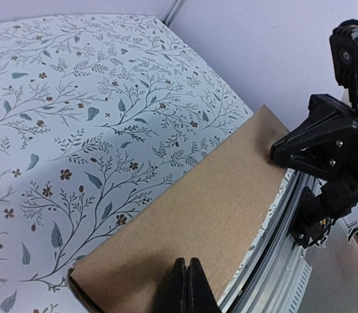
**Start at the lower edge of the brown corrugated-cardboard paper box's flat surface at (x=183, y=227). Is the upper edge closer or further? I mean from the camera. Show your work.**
Normal (right, down, forward): x=0.41, y=-0.57, z=-0.71
Result: Further

